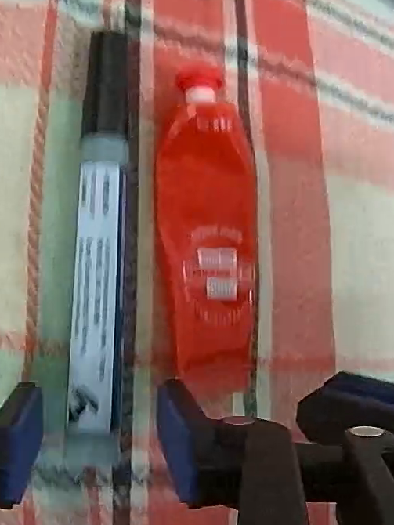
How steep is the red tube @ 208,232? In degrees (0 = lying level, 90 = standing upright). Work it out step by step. Ends: upper 202,63; lower 208,400
Axis, lower to upper (right, down, forward): (-0.01, -0.99, 0.12)
Up: (0.53, -0.16, -0.83)
Result: 3°
